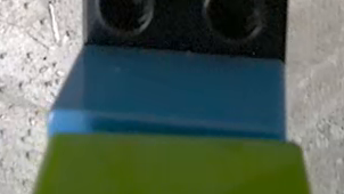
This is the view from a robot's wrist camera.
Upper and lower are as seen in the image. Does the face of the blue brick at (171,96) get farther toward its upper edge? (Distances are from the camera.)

Yes

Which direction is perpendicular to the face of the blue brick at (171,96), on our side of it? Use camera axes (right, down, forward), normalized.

[0.00, -0.86, -0.51]

